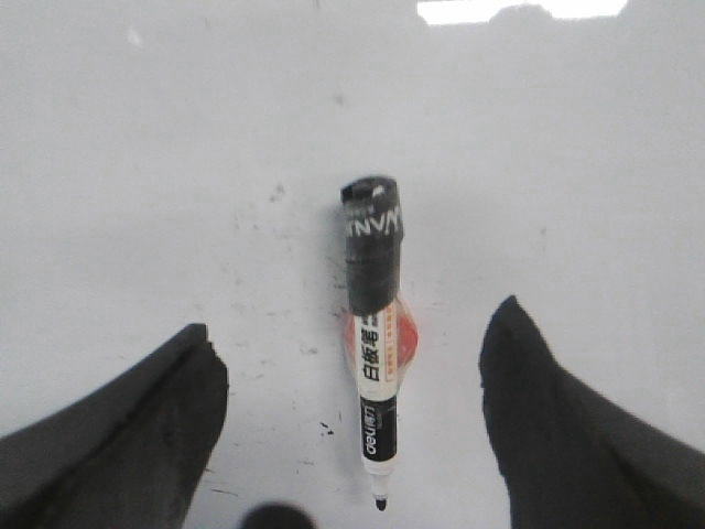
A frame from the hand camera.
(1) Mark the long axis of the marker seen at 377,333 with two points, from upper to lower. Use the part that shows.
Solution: 374,176 and 381,509
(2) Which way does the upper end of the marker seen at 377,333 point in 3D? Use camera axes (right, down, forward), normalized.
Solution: (-0.04, -0.92, -0.39)
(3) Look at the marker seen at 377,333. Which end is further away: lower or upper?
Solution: Lower.
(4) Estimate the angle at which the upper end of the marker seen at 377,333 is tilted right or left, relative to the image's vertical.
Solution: 1 deg left.
